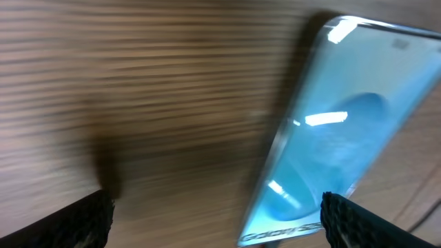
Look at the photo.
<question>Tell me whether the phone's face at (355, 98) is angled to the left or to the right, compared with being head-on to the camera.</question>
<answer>Right</answer>
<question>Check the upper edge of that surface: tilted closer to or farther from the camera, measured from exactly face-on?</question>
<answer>Closer</answer>
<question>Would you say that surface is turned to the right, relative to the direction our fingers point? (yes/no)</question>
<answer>Yes</answer>
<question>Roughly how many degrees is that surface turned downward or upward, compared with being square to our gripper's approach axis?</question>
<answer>12° down</answer>
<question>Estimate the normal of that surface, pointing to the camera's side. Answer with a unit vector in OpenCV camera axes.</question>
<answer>x=0.23, y=0.60, z=-0.76</answer>
